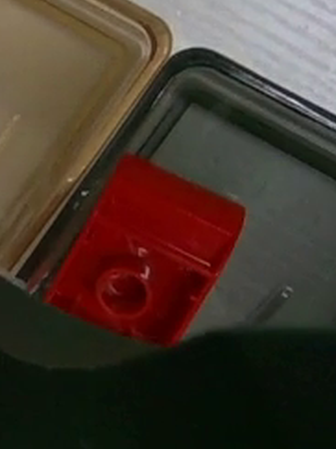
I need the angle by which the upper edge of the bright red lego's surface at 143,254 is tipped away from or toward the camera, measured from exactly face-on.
toward the camera by 12 degrees
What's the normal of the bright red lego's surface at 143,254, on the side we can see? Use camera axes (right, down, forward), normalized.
(0.06, 0.17, -0.98)
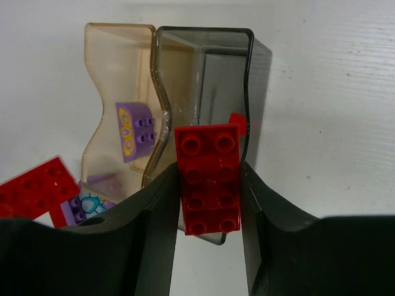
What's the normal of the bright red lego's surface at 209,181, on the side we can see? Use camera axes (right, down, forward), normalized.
(-0.06, 0.28, -0.96)
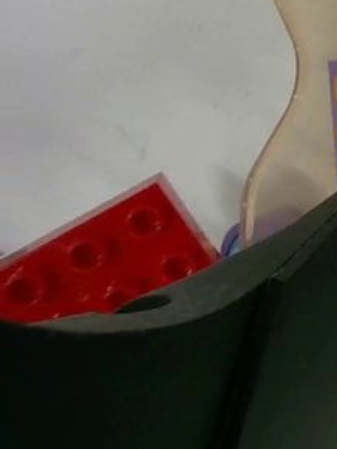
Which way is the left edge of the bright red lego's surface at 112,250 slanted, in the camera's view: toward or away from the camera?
away from the camera
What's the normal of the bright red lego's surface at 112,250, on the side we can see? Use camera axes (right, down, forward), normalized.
(-0.08, 0.17, -0.98)
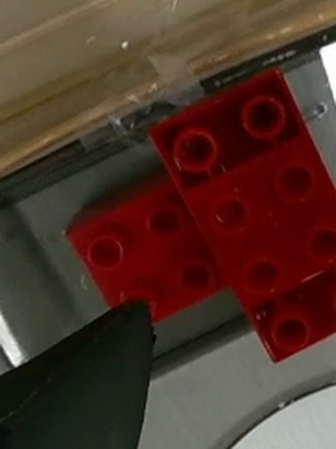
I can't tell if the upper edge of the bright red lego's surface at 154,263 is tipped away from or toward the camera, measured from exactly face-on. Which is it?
toward the camera
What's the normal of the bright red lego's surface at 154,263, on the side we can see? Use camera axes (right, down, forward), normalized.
(-0.06, 0.27, -0.96)
